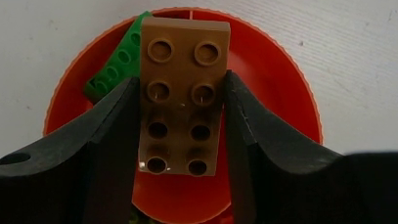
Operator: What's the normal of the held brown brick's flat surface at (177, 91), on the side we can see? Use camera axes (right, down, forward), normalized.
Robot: (0.00, 0.46, -0.89)
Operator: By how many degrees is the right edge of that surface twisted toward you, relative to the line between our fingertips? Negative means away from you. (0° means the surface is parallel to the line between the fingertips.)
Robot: 0
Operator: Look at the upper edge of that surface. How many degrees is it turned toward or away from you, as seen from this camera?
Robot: Toward by 25 degrees.
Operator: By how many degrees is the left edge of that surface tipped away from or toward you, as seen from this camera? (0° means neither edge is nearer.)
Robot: Away by 3 degrees.
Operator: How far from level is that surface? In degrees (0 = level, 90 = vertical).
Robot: 21 degrees.
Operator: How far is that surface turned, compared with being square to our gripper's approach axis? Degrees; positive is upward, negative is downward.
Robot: 34
